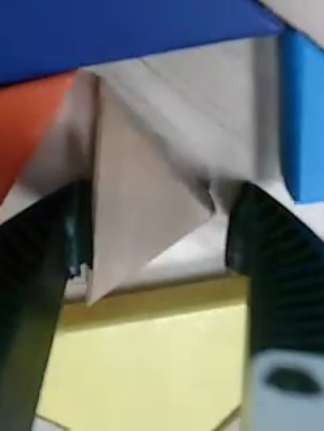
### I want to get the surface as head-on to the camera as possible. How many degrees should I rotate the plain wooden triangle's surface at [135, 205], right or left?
0°

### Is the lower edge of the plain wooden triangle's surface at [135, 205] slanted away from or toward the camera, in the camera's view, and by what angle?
away from the camera by 29°

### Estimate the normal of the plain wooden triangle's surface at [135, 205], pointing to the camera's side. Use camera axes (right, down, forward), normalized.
[0.04, 0.49, -0.87]

